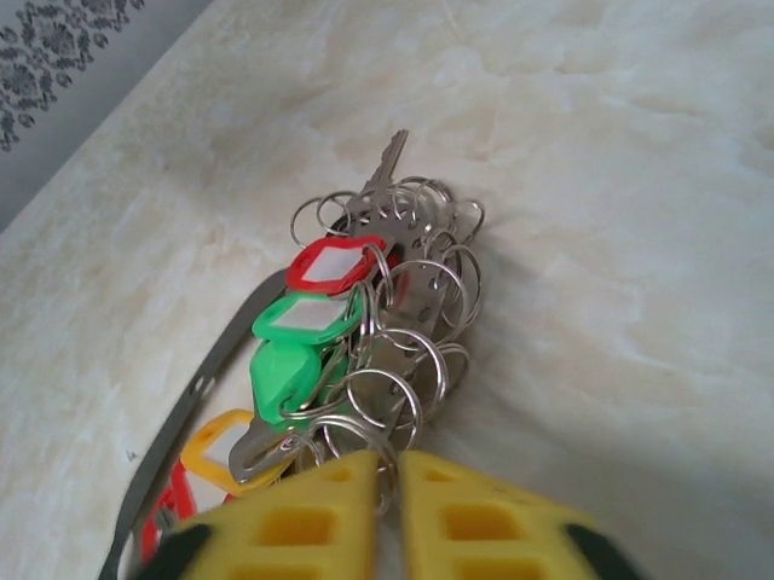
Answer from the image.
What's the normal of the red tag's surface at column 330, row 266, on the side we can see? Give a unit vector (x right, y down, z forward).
[-0.50, -0.64, -0.58]
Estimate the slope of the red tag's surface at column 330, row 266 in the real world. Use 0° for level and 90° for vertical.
11 degrees.
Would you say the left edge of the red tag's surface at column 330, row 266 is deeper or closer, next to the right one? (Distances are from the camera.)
Deeper.
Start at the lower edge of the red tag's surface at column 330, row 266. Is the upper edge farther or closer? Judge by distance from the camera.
Farther.
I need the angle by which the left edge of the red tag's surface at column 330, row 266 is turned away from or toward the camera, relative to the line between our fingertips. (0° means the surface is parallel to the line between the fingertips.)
Away from the camera by 30 degrees.
